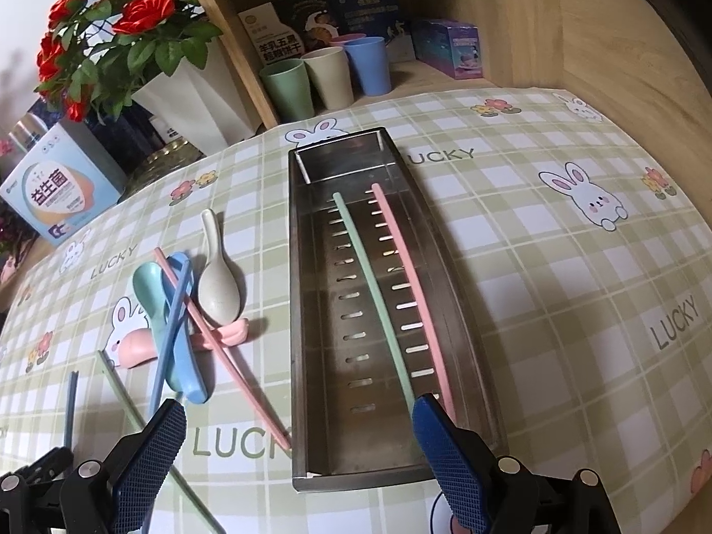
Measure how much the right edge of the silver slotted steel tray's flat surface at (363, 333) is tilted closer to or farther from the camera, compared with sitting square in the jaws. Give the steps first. Normal (right, down, forward): (-0.19, -0.62, -0.76)
Line between the fingertips: (0.98, 0.02, 0.19)
Result: Closer to the camera by 20 degrees
